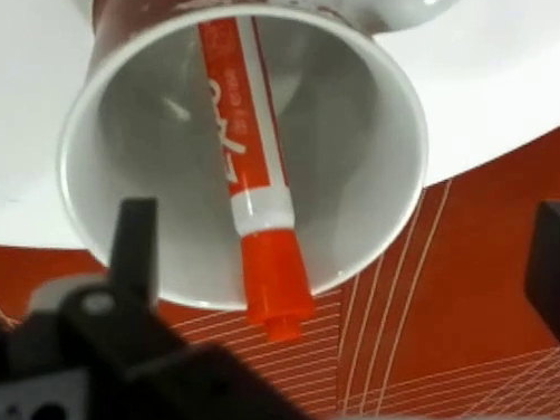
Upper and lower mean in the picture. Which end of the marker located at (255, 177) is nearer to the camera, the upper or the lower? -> the lower end
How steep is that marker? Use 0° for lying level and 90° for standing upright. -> 49°
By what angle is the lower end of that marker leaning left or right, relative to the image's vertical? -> 11° right
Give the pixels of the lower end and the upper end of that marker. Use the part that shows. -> (287, 339) and (224, 18)
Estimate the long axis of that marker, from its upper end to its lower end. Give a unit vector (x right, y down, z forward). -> x=0.19, y=0.97, z=-0.16
